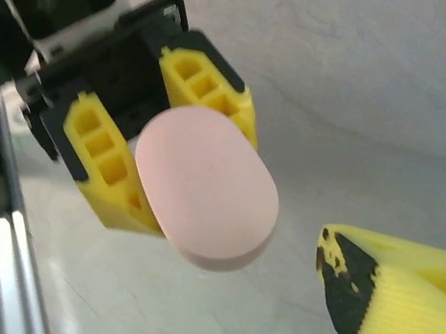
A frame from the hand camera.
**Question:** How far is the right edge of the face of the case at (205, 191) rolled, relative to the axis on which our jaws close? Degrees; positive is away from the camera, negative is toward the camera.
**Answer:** -8

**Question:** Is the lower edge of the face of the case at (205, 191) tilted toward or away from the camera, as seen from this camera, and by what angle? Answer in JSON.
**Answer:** {"direction": "toward", "degrees": 19}

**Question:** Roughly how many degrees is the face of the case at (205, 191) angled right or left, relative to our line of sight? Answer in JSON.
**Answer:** {"direction": "none", "degrees": 0}

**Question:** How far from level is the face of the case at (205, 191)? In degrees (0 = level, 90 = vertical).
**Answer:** 6°

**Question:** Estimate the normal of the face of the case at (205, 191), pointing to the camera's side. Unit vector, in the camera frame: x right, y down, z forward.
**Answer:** (0.04, -0.39, -0.92)

